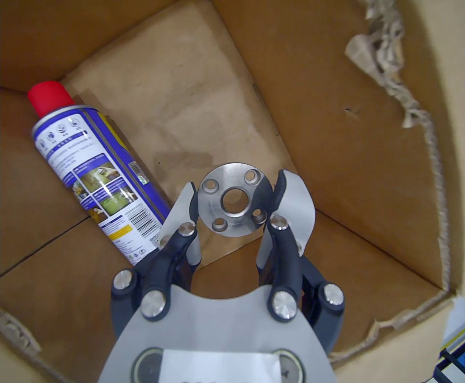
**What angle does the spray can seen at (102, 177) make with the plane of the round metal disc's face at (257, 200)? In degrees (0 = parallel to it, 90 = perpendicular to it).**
0 deg

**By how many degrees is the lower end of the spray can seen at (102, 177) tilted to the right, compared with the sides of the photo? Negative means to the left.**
34

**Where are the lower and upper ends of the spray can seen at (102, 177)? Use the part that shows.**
(154, 249) and (41, 82)

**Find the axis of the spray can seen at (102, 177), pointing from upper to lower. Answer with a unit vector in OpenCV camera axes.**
[0.49, 0.84, 0.24]

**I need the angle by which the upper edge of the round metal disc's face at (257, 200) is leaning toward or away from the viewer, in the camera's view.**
17 deg toward

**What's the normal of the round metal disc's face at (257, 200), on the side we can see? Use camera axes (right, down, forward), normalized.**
[0.06, 0.24, -0.97]

